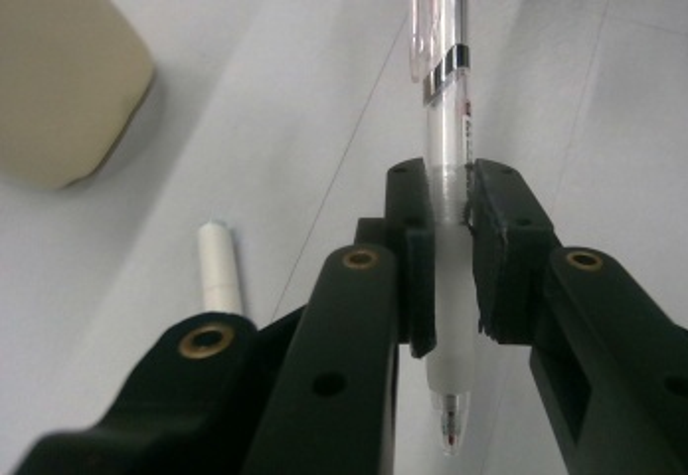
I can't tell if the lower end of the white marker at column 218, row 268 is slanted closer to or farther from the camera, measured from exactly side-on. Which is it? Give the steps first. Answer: Ends: lower column 224, row 317; upper column 213, row 220
Axis, upper to lower (right, down, forward): [0.19, 0.94, -0.30]
Result: Closer to the camera.
